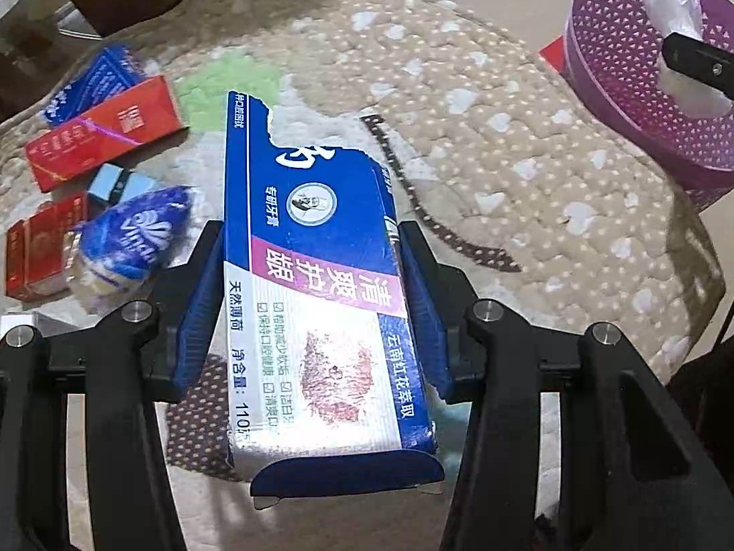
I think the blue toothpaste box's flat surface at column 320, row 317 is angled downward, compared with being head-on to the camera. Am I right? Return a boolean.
false
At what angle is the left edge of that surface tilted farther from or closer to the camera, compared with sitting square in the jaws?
0°
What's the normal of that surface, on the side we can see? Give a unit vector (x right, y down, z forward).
x=0.12, y=-0.41, z=-0.90
